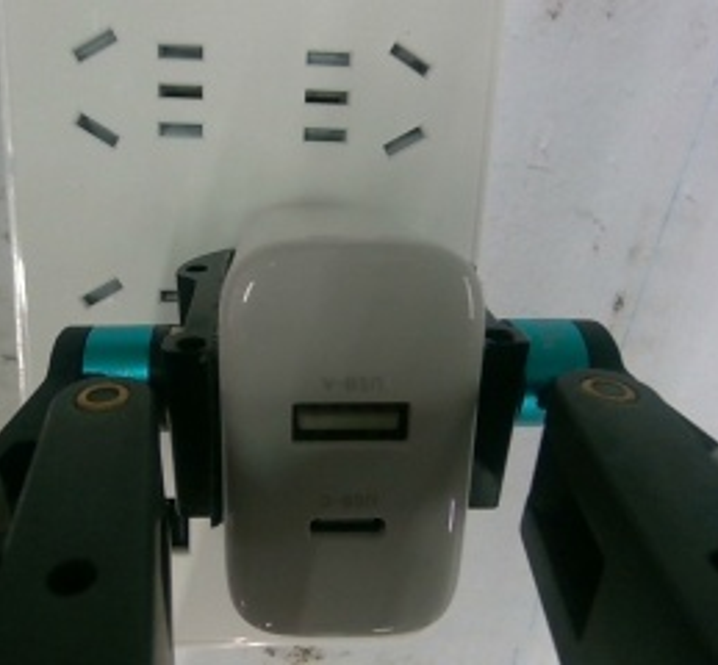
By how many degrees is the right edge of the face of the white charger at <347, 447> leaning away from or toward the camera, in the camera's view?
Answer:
away from the camera by 7°
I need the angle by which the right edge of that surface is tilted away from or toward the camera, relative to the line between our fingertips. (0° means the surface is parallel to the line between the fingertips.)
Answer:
0°
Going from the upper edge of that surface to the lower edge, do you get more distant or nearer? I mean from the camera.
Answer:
more distant
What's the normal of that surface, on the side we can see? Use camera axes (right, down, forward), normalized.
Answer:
x=0.14, y=0.25, z=-0.96
